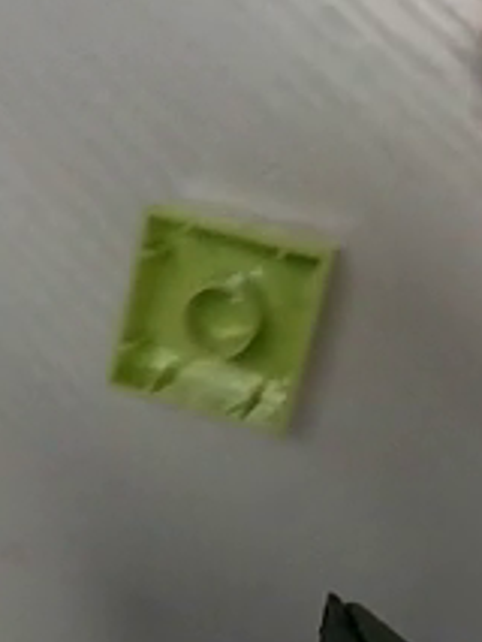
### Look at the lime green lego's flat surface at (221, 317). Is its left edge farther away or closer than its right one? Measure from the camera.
farther away

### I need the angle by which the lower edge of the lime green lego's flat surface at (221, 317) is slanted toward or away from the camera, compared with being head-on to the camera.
11 deg away

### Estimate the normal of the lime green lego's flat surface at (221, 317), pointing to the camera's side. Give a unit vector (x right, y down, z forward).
[-0.21, 0.20, -0.96]

